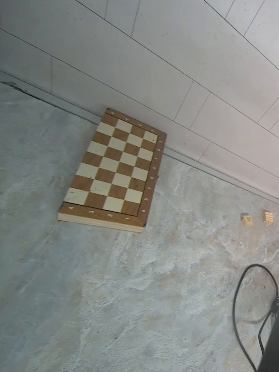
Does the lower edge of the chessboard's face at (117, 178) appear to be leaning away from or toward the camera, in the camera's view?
Toward the camera.
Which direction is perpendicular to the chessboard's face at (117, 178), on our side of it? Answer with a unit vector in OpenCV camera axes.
x=0.22, y=-0.47, z=-0.85
